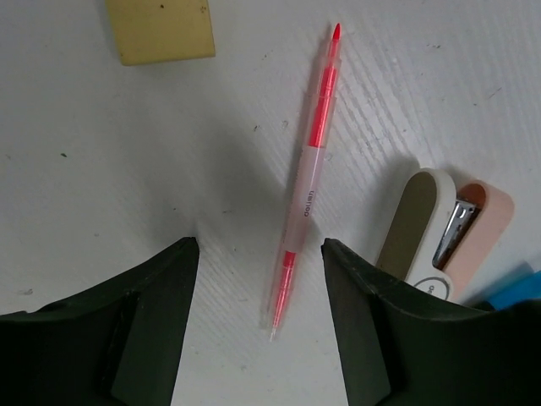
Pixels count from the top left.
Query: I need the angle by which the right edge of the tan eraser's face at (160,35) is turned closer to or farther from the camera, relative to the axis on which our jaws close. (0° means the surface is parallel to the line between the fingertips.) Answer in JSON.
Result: {"direction": "farther", "degrees": 8}
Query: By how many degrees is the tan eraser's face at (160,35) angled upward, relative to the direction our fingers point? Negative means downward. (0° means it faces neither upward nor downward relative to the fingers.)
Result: 26
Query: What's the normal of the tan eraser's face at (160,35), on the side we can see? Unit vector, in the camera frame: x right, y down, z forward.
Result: x=0.13, y=0.41, z=-0.90
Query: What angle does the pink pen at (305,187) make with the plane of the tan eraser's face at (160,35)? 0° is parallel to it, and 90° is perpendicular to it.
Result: 3°
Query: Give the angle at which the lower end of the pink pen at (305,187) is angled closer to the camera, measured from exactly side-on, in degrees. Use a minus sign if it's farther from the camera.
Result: -19
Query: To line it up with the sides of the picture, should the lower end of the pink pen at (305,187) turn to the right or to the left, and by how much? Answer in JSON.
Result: {"turn": "right", "degrees": 13}
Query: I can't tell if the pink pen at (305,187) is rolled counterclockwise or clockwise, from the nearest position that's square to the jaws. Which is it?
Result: CW
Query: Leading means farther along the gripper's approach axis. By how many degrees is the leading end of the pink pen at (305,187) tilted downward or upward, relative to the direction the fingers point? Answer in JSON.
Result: {"direction": "up", "degrees": 60}
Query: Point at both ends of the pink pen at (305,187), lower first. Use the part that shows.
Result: (270,339) and (342,24)
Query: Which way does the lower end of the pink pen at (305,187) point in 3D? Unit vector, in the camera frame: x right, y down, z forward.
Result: x=-0.18, y=0.93, z=0.33
